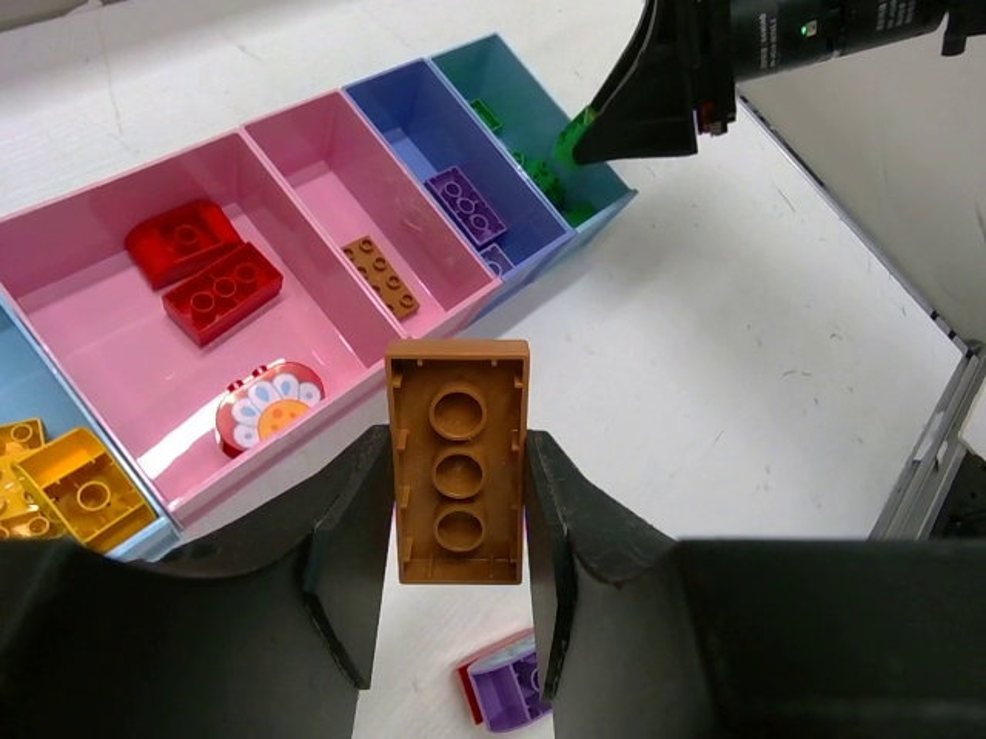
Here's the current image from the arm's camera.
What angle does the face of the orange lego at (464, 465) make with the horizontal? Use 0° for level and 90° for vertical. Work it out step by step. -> Normal (right, down, forward): (0.00, 0.33, -0.94)
Up: (0.37, -0.36, -0.86)
Result: 46°
